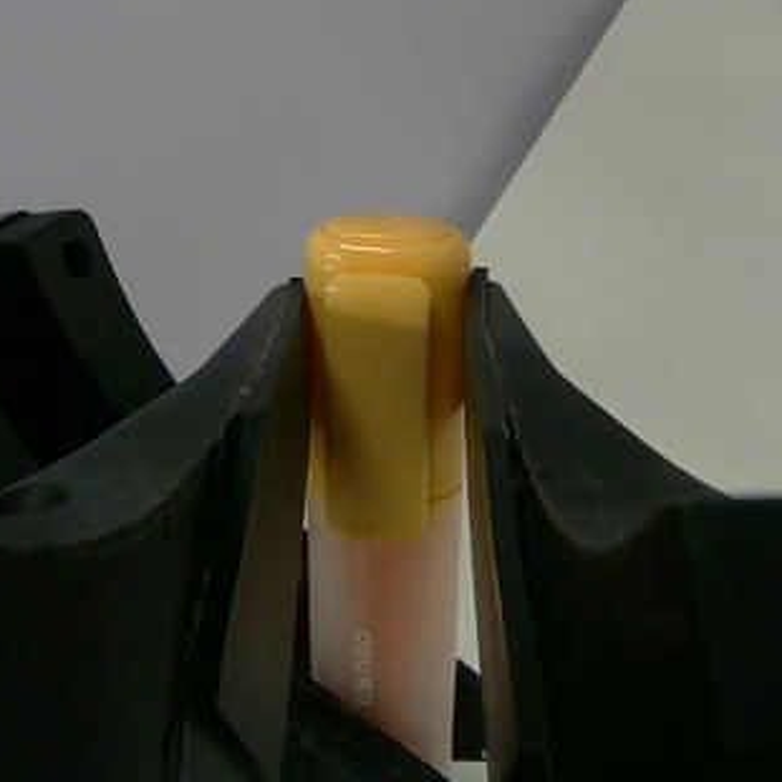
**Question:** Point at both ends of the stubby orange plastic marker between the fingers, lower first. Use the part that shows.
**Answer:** (386, 773) and (390, 215)

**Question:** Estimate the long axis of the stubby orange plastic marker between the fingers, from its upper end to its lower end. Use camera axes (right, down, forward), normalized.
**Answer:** x=0.00, y=0.83, z=0.56

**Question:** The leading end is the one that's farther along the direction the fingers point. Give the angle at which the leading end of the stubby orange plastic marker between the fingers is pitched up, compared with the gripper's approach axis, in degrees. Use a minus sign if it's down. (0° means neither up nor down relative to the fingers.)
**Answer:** 62

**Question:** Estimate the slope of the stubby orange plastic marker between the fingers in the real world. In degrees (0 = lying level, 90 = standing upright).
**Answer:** 40°

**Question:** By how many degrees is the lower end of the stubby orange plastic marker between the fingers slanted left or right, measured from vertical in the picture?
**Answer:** 0°

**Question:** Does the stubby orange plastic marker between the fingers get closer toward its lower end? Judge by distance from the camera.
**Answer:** No

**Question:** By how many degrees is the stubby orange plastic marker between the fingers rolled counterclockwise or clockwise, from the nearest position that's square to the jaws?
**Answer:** Clockwise by 2°

